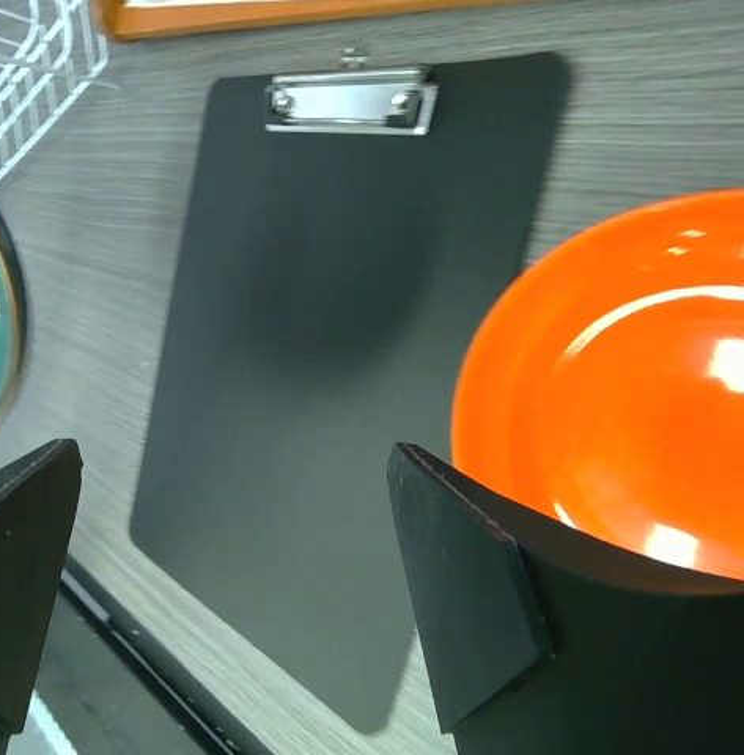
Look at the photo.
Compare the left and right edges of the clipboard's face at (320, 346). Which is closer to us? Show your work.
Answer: Normal (right, down, forward): [-0.56, 0.01, -0.83]
Result: Right.
